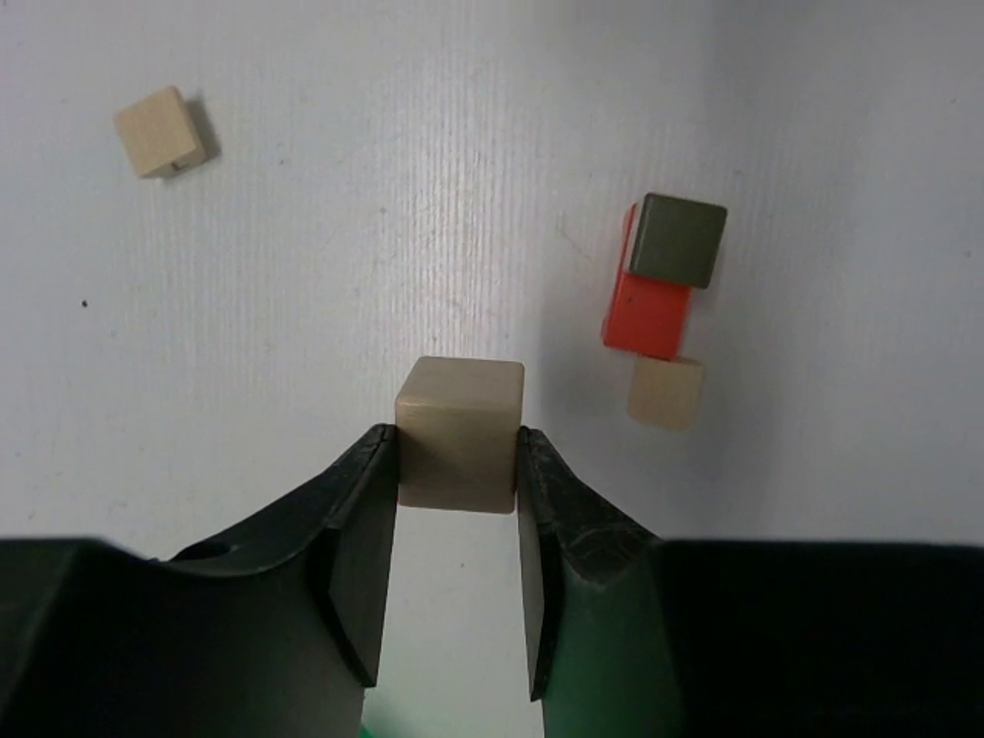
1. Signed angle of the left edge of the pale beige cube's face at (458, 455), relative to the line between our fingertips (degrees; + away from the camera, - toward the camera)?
3
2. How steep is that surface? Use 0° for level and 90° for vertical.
11°
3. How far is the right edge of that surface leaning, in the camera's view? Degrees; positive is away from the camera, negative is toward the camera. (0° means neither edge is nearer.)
-6
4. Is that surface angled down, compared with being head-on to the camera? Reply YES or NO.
YES
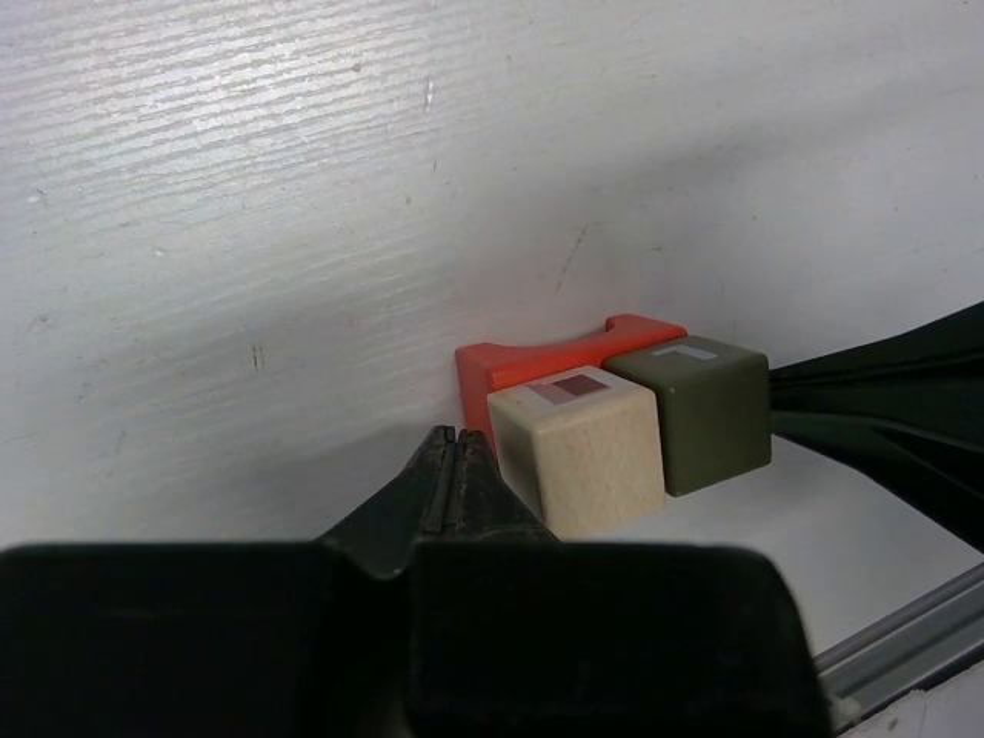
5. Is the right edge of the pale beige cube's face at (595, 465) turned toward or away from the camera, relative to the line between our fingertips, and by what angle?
19° away
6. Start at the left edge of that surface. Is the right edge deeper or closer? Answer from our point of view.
deeper
